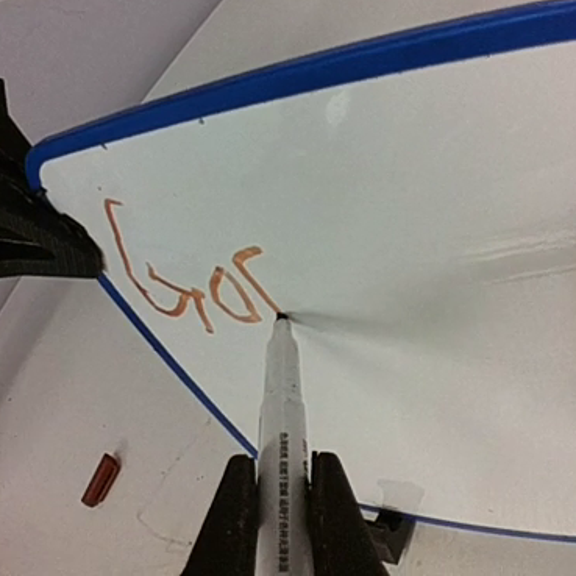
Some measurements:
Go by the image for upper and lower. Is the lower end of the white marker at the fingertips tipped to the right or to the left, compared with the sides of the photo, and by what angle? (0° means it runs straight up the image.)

1 degree right

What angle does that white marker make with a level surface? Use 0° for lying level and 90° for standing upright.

29 degrees

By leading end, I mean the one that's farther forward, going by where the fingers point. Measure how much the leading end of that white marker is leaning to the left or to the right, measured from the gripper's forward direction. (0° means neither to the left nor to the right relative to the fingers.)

1 degree left

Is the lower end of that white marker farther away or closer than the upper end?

closer

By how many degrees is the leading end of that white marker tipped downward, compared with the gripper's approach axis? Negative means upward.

10

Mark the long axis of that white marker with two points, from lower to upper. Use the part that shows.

(285,575) and (281,314)

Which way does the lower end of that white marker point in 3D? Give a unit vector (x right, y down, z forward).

(0.02, 0.42, -0.91)

